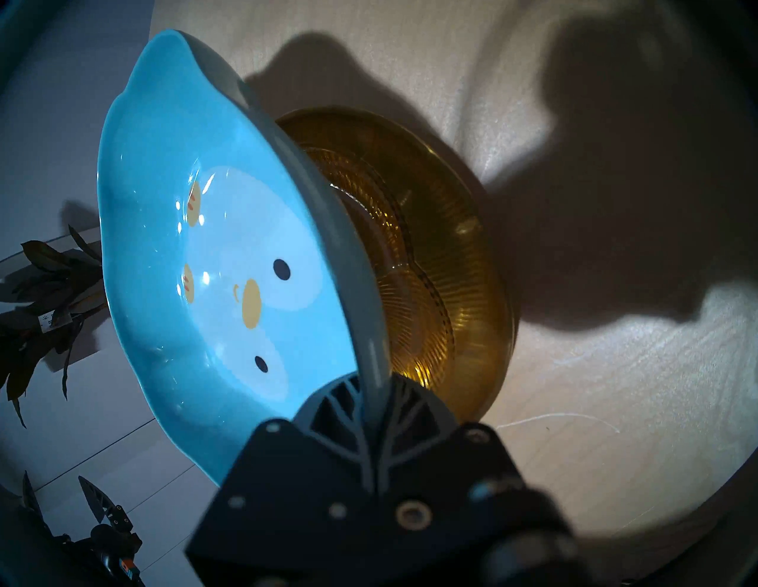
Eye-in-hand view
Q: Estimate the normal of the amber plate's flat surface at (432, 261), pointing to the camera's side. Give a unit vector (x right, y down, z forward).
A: [-0.52, 0.33, -0.79]
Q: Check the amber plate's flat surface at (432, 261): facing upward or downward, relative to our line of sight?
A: Down.
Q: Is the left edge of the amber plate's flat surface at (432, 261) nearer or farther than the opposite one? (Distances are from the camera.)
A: Farther.
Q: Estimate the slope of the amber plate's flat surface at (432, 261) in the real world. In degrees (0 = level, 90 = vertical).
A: 2°.
